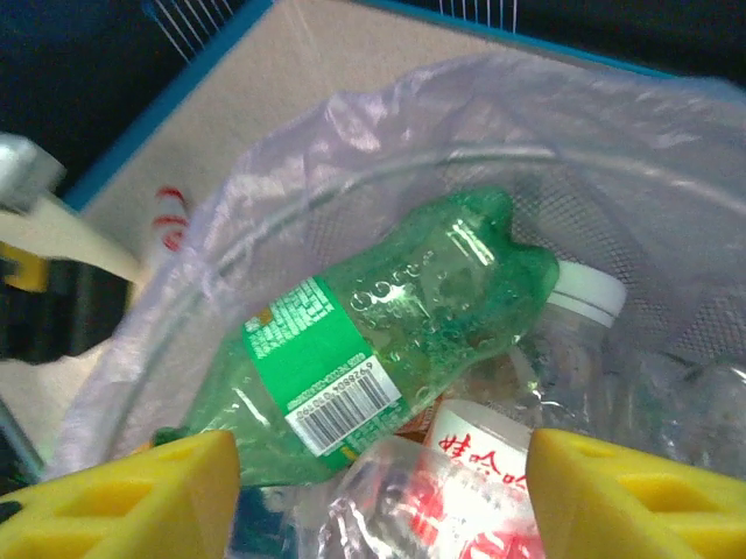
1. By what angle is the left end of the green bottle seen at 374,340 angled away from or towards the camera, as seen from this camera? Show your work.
Ends: left 206,459; right 532,226
Axis, right to left (right, down, forward): [-0.81, 0.56, -0.16]
Result: Towards by 6 deg
